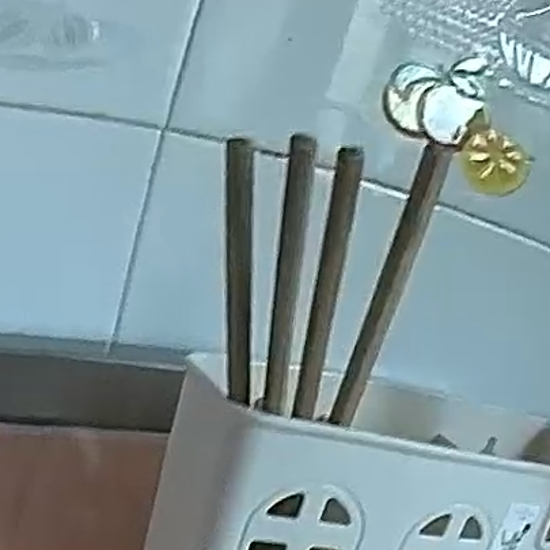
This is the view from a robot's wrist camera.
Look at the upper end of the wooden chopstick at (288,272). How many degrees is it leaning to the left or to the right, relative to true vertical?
9° to the left

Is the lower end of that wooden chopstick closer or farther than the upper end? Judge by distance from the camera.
Farther

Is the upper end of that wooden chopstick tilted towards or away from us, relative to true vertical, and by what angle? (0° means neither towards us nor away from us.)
29° towards us

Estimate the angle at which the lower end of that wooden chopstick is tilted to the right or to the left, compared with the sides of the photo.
7° to the left

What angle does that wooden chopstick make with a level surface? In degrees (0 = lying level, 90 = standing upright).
60°

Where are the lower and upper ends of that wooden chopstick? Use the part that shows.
(271,412) and (304,133)

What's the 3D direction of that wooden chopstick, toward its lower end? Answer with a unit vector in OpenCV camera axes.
(-0.08, 0.79, 0.60)

